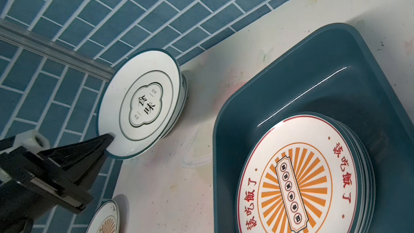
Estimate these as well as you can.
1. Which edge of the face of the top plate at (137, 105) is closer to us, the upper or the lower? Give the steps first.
Normal (right, down, forward): x=-0.75, y=-0.17, z=-0.64
Result: lower
